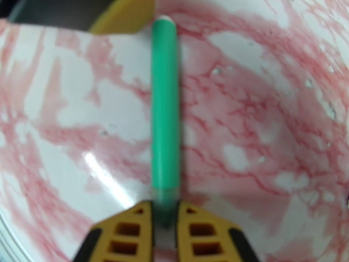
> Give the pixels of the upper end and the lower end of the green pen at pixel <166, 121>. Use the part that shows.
<165, 15> and <166, 227>
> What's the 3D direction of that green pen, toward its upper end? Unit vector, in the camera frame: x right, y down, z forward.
(-0.01, -1.00, 0.08)
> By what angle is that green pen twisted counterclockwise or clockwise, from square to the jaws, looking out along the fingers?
0°
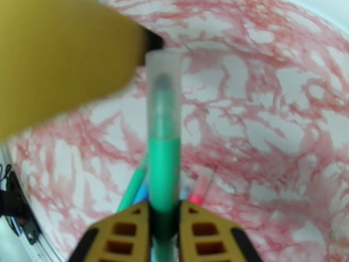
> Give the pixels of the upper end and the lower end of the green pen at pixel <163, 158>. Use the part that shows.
<164, 50> and <163, 261>
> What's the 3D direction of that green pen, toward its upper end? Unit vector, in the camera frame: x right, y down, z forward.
(0.01, -0.99, -0.12)
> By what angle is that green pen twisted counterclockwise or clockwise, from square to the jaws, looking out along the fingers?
CW by 1°
